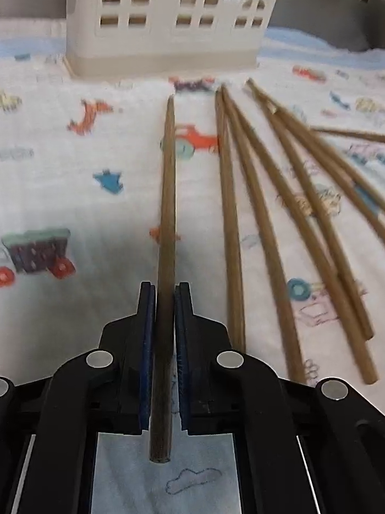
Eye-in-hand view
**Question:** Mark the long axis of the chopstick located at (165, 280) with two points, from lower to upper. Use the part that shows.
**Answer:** (161, 462) and (169, 95)

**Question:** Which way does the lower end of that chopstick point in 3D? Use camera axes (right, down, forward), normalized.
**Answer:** (0.03, 0.79, -0.61)

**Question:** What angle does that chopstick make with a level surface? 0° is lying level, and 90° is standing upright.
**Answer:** 6 degrees.

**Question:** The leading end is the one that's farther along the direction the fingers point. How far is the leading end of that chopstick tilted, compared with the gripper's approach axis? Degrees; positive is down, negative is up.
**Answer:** -28

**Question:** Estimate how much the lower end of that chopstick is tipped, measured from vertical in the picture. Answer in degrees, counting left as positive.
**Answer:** 1

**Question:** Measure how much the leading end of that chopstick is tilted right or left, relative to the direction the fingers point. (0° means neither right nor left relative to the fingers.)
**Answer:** Right by 2 degrees.

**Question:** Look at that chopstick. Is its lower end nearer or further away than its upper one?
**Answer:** Nearer.

